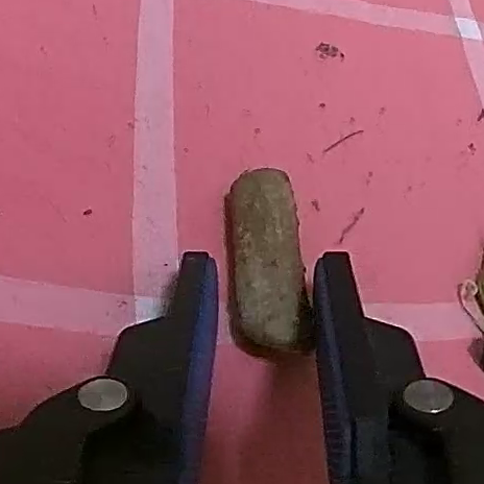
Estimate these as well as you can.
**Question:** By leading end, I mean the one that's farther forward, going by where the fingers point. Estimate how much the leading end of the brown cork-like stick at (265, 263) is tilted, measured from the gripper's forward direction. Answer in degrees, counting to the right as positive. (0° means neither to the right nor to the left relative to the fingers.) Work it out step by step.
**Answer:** Ends: upper (258, 168); lower (272, 357)
Axis, lower to upper (right, down, forward): x=-0.05, y=-0.90, z=0.44
Fingers: x=0.01, y=-0.46, z=0.89
Result: -4

